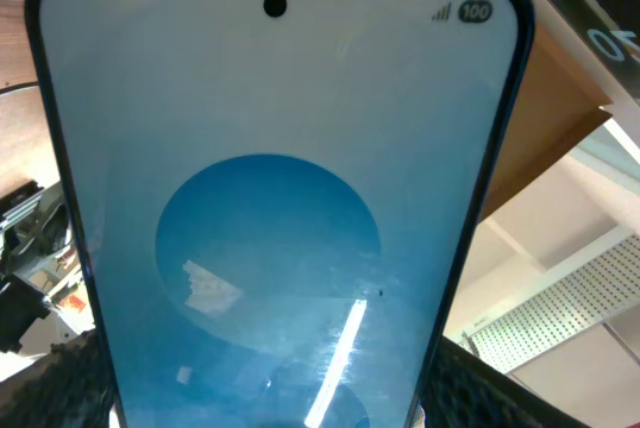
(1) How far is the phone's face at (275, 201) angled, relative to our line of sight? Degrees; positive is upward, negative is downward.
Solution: -23
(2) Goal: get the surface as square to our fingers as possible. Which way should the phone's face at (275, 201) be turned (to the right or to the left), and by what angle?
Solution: 0°
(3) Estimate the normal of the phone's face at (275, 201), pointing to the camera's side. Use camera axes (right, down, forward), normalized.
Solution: (0.10, 0.41, -0.91)
